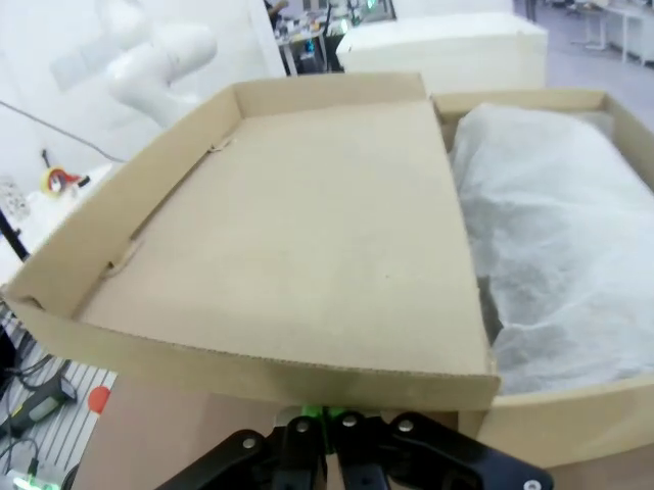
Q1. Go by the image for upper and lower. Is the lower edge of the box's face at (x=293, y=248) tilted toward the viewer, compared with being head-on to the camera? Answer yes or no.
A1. yes

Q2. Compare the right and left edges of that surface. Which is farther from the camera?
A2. left

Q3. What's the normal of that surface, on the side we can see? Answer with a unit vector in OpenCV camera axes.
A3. x=-0.13, y=-0.78, z=-0.61

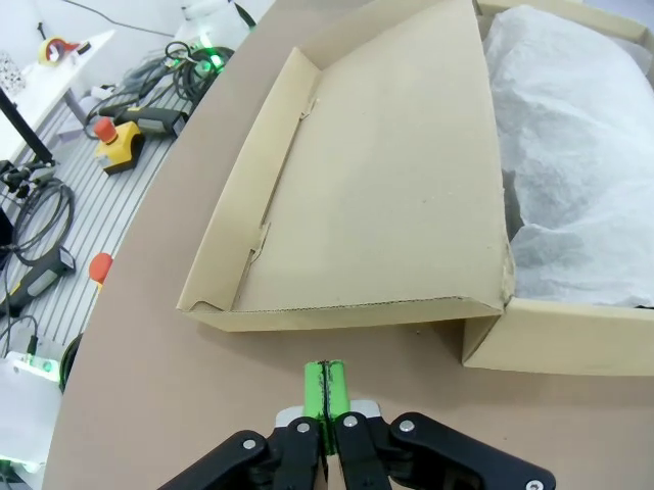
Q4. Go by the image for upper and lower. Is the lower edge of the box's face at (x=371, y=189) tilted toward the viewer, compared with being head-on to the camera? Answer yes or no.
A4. yes

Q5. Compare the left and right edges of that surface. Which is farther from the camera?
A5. left

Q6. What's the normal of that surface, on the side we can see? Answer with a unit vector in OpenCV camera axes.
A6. x=-0.70, y=-0.45, z=-0.55

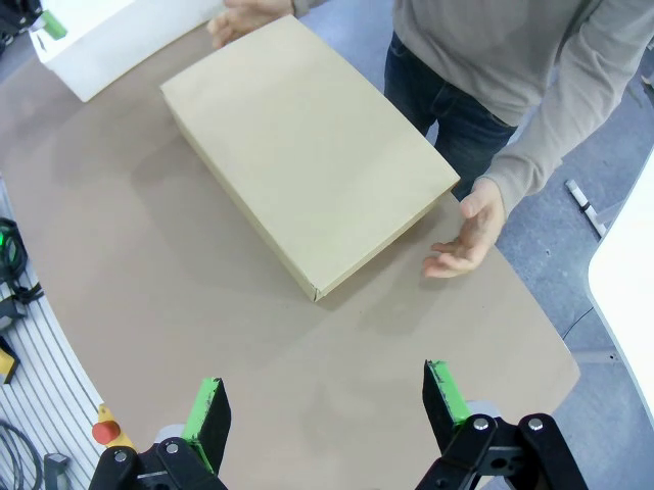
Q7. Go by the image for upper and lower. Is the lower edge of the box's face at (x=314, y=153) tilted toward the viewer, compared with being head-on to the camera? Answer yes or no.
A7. yes

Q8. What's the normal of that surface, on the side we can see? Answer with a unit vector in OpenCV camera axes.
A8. x=0.06, y=-0.23, z=-0.97

